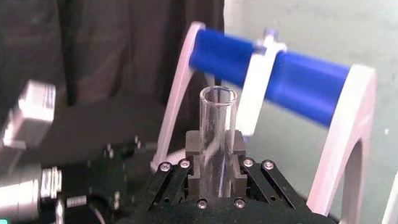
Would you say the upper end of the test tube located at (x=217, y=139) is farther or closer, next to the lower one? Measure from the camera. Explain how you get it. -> Ends: upper (x=219, y=86); lower (x=215, y=199)
Axis, lower to upper (right, down, forward): (0.03, -0.94, -0.34)
Result: Closer.
